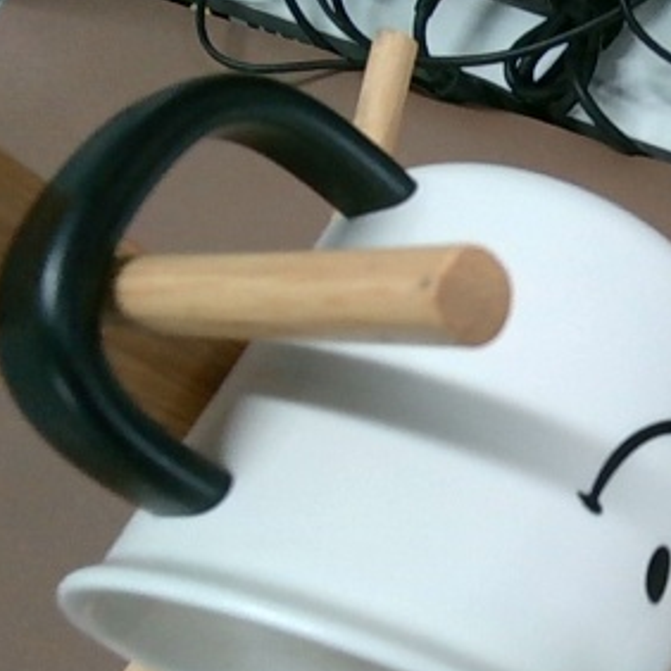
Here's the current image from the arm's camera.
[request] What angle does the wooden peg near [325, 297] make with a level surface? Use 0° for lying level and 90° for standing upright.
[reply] 26 degrees
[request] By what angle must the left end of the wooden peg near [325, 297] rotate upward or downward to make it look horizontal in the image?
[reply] 0 degrees
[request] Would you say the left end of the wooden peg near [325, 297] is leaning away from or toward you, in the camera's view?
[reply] away
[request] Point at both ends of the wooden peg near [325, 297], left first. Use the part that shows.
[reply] [113, 298] and [510, 296]
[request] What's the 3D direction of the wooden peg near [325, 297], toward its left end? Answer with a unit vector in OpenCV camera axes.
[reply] (-0.59, -0.01, 0.81)
